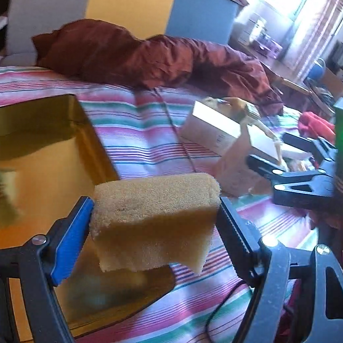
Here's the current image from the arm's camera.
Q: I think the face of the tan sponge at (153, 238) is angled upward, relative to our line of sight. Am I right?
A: No.
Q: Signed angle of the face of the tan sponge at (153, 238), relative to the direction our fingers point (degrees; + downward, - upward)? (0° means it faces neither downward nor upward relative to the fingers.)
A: 10
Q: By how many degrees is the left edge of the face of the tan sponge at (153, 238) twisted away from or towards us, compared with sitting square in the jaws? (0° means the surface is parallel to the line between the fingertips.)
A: 6 degrees towards.
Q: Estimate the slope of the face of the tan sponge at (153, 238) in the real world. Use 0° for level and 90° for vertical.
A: 66 degrees.
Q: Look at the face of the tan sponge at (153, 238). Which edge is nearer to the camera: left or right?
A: Left.
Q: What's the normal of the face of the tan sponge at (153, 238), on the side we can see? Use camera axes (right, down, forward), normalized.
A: [0.20, 0.54, -0.82]
